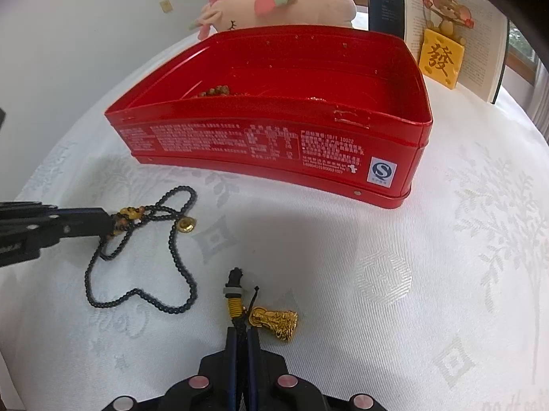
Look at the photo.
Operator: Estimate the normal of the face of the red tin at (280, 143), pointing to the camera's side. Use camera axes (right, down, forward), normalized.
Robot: [-0.36, 0.75, -0.55]
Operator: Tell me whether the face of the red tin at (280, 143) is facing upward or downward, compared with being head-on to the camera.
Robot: down
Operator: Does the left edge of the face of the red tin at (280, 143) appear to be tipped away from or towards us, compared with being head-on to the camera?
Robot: away
